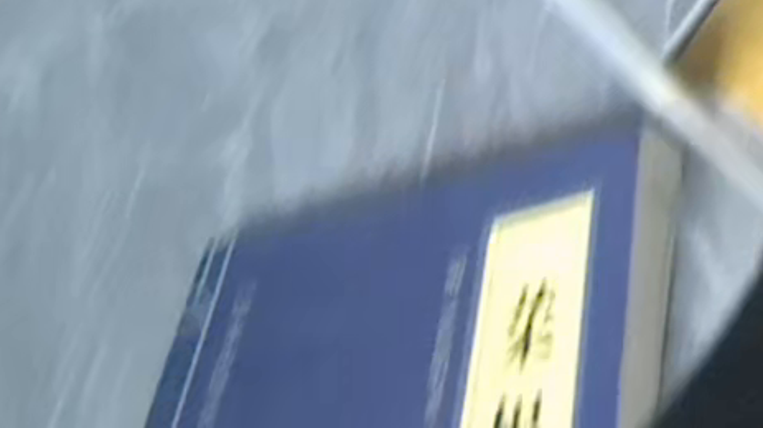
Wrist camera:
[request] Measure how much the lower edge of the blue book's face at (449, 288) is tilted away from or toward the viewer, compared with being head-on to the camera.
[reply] toward the viewer by 11°
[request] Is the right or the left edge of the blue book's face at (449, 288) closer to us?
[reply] the right edge
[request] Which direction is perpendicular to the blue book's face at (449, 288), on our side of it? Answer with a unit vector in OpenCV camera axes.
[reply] x=-0.57, y=-0.21, z=-0.80
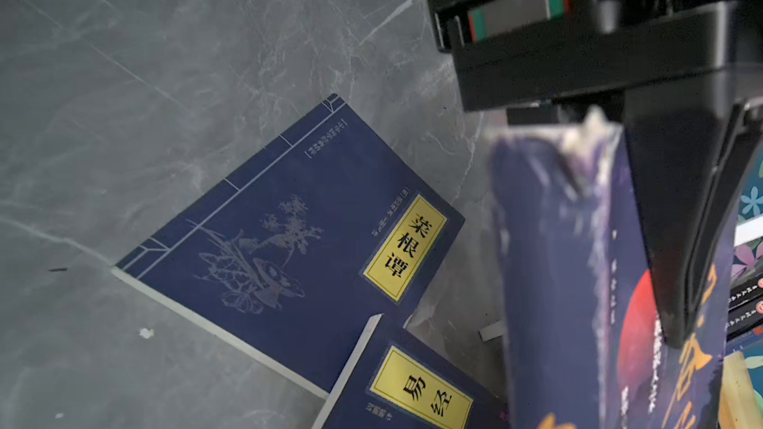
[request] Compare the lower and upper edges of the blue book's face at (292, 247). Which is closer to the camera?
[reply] the lower edge
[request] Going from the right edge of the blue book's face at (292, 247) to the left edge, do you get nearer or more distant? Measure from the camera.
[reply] nearer
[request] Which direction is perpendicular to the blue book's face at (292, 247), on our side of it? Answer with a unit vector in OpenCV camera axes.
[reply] x=0.54, y=-0.41, z=-0.74
